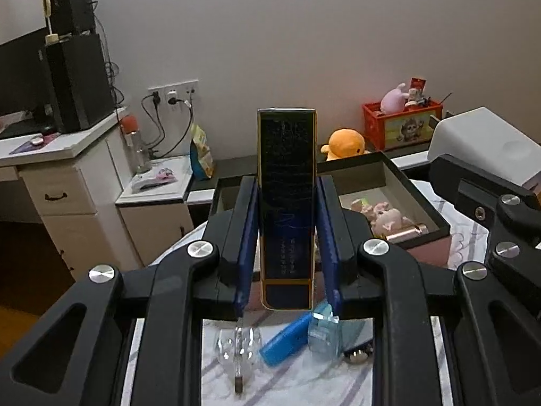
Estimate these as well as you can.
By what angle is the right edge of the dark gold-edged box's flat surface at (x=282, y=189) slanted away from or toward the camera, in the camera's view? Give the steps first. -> Normal (right, down, forward): x=-0.06, y=0.36, z=-0.93
Result: 1° toward
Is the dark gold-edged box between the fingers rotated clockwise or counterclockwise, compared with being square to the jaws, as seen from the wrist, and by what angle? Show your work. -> Ends: upper (x=287, y=108); lower (x=288, y=310)
Axis, lower to upper (right, down, forward): x=-0.02, y=-0.94, z=-0.35
Fingers: x=0.03, y=-0.55, z=0.84
Result: 1° counterclockwise
